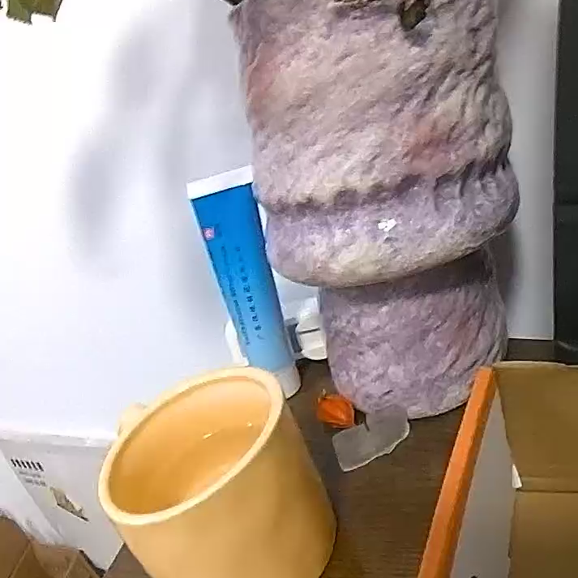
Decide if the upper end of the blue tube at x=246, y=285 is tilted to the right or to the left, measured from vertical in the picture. Left
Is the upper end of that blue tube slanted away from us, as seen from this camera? No
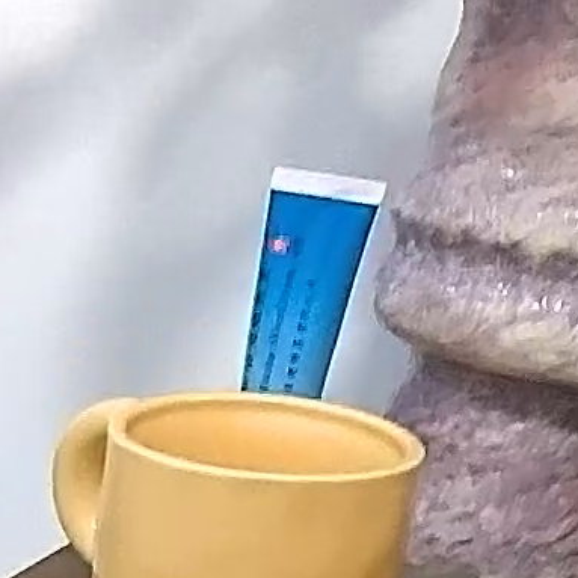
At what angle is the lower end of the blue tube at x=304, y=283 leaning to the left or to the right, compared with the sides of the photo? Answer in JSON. {"direction": "left", "degrees": 11}
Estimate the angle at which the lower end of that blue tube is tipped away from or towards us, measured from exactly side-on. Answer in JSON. {"direction": "away", "degrees": 3}
